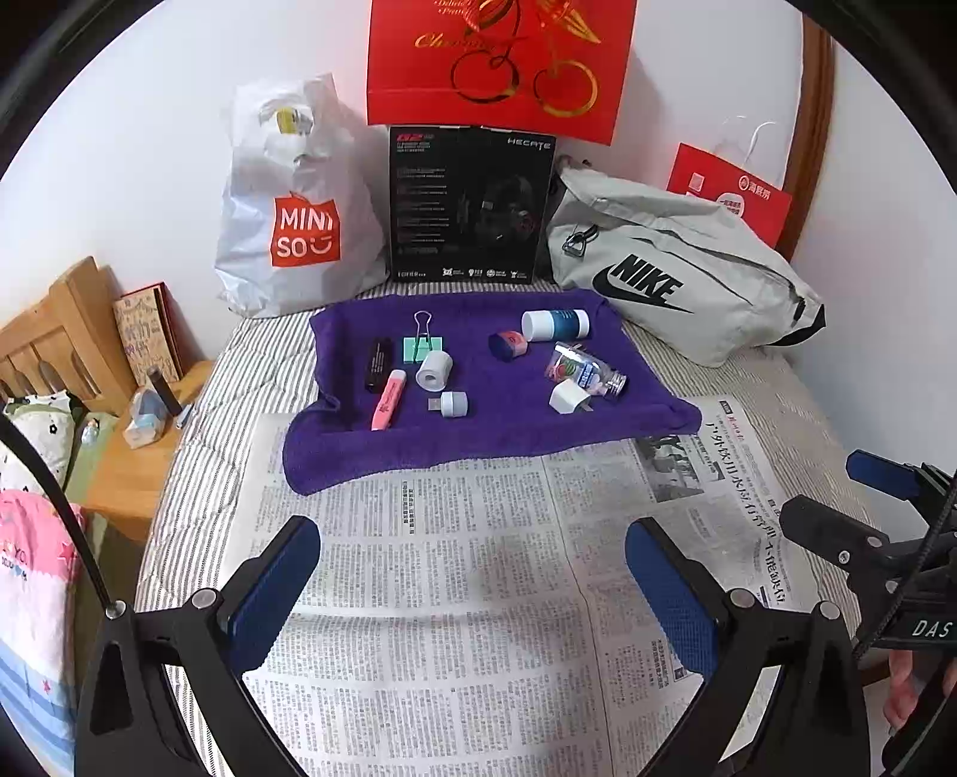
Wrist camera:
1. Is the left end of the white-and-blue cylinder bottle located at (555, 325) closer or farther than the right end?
Closer.
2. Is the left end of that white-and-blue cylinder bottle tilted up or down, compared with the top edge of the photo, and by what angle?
1 deg down.
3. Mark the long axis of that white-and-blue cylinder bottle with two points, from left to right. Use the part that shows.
(522, 326) and (589, 324)
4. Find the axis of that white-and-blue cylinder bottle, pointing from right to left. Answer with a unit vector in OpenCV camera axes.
x=-0.97, y=0.09, z=-0.21
